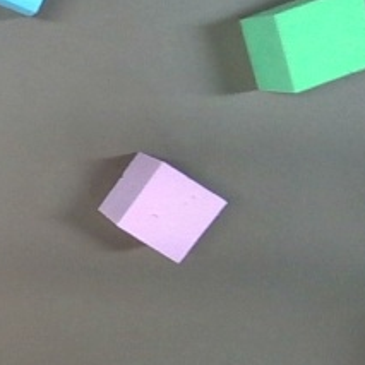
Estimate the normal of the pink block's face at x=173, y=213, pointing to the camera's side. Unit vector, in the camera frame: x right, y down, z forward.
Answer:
(0.31, 0.17, -0.94)
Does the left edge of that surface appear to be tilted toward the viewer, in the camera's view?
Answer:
yes
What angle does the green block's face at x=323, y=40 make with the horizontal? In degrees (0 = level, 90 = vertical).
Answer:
0°
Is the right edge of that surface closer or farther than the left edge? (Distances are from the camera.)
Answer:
farther
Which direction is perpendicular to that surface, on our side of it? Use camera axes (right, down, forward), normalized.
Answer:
(0.31, 0.17, -0.94)
